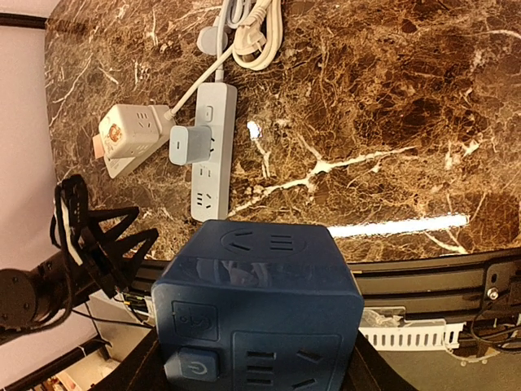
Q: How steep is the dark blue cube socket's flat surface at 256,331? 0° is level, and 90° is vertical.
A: 24°.
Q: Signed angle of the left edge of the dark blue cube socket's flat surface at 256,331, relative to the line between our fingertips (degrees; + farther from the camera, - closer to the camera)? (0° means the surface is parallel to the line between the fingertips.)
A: 4
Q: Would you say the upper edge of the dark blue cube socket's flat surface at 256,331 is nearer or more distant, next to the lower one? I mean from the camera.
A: Nearer.
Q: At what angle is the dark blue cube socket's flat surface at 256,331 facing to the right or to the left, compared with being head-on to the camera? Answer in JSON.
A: {"direction": "left", "degrees": 5}
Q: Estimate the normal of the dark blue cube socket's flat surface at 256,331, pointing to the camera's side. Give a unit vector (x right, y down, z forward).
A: (-0.05, 0.17, -0.98)
